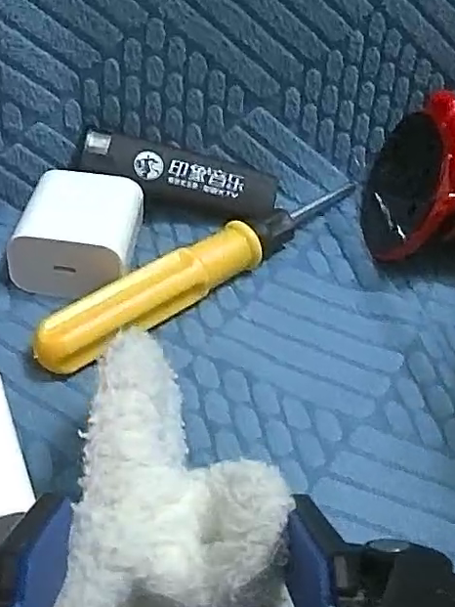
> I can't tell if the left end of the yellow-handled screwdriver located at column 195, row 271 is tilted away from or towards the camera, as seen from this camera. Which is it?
Towards.
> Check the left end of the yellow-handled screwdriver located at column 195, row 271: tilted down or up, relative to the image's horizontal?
Down.
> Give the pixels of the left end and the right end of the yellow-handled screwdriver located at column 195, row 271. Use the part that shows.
column 34, row 355 and column 357, row 189
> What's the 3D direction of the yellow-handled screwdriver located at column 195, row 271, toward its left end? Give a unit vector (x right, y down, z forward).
[-0.70, 0.40, -0.59]
